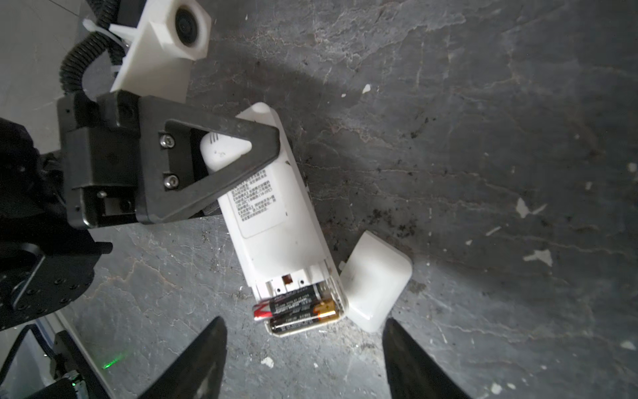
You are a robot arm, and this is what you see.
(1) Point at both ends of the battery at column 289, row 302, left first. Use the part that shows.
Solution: column 253, row 315 and column 322, row 290
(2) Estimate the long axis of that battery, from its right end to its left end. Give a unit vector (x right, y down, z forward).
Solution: [-0.93, 0.36, 0.05]
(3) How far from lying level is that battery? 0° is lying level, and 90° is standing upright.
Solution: 18 degrees
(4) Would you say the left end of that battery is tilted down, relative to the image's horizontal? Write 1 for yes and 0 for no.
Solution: 1
